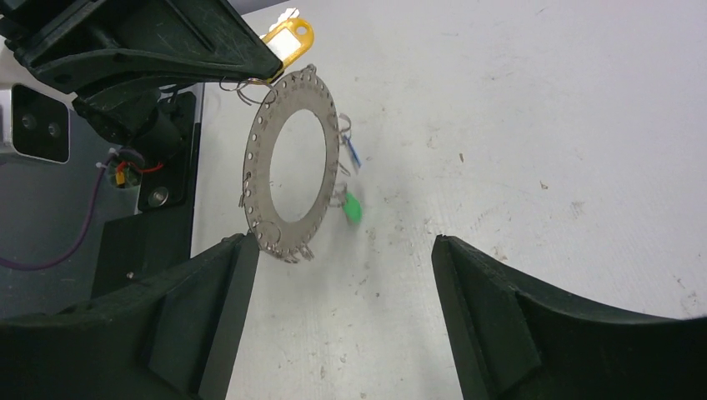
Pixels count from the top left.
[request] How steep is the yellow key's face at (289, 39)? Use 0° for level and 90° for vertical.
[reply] 26°
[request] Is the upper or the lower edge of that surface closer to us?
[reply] Lower
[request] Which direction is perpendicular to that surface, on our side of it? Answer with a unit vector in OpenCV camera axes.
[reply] [0.08, -0.10, -0.99]
